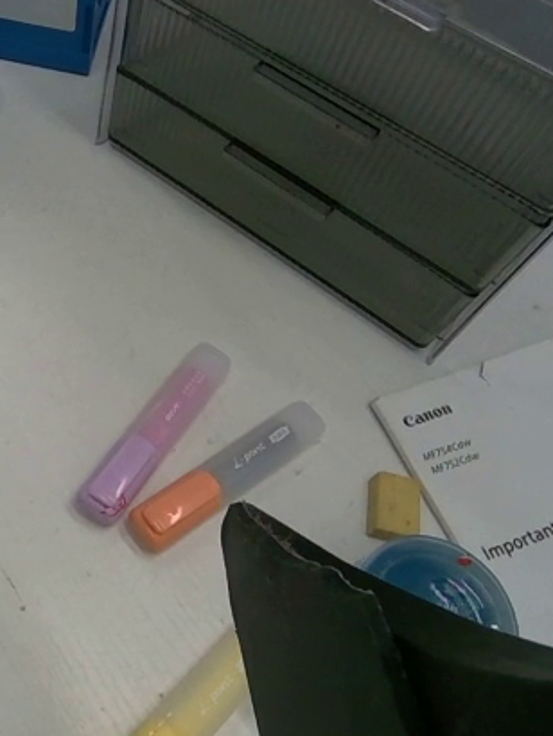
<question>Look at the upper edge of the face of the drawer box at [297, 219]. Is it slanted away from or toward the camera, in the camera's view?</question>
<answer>toward</answer>
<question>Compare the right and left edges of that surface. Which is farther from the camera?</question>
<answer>left</answer>
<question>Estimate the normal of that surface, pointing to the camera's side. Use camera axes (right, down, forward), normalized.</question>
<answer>(-0.52, 0.61, -0.60)</answer>
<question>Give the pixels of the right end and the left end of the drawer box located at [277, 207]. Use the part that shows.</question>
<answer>[450, 323] and [108, 96]</answer>
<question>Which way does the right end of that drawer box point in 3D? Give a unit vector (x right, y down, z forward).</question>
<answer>(0.79, 0.61, -0.08)</answer>
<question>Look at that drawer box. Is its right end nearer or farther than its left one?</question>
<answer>nearer</answer>
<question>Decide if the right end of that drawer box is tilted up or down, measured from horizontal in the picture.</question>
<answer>down</answer>
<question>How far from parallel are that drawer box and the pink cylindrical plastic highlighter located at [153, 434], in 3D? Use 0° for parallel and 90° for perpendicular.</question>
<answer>83°</answer>
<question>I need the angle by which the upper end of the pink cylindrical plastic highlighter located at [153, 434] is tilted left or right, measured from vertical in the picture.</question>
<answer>right by 37°</answer>
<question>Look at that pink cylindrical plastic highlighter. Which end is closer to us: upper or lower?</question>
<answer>lower</answer>
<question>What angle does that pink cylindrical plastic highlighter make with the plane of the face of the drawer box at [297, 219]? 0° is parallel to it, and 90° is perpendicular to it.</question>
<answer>82°</answer>
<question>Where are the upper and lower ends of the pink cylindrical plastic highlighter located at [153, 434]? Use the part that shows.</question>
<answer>[217, 348] and [90, 518]</answer>
